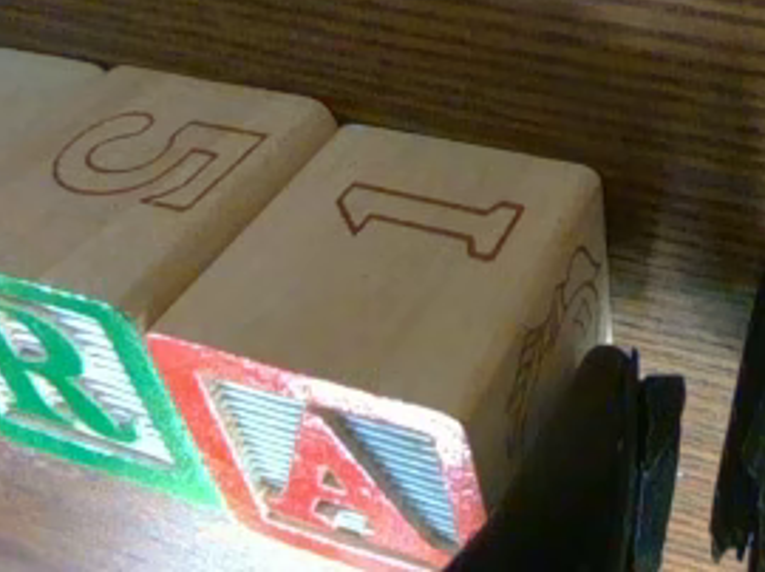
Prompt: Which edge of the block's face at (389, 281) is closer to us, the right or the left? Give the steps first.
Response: Normal (right, down, forward): (-0.18, -0.65, -0.74)
Result: right

